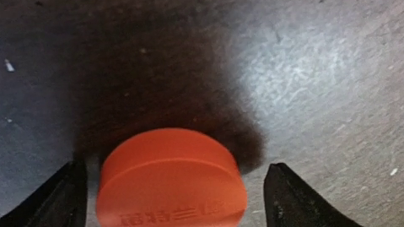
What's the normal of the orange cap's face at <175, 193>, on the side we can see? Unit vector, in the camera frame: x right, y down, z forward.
x=0.20, y=0.43, z=-0.88
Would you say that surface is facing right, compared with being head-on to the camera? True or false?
True.
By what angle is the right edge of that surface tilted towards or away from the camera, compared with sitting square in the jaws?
7° away.
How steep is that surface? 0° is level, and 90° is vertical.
4°.
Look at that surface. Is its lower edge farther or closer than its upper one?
Farther.
